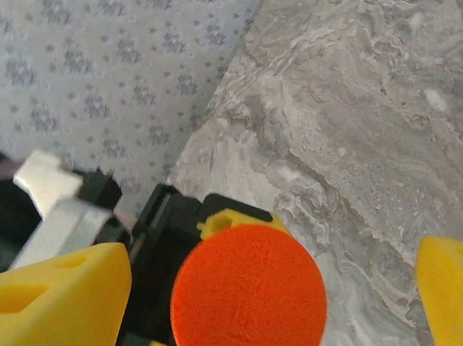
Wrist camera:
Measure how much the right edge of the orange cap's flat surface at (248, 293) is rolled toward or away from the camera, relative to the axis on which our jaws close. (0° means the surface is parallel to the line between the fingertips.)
away from the camera by 5°

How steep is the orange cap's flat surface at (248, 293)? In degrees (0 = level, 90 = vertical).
50°

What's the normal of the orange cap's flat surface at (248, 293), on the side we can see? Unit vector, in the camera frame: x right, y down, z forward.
[-0.02, -0.37, -0.93]

